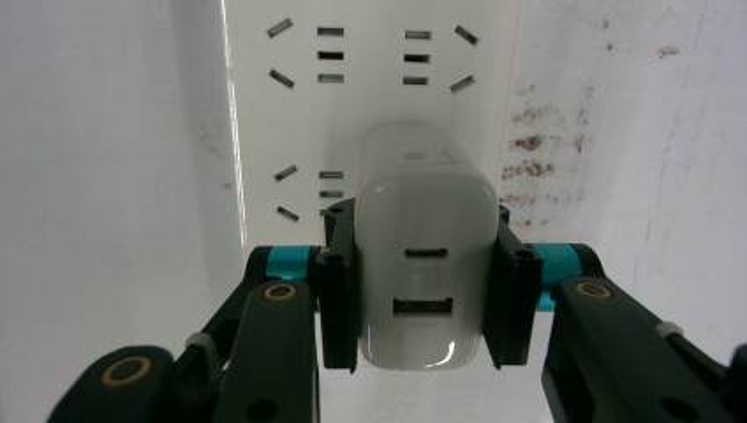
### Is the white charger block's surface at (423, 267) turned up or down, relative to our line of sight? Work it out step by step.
Normal (right, down, forward): x=0.05, y=0.33, z=-0.94
Result: down

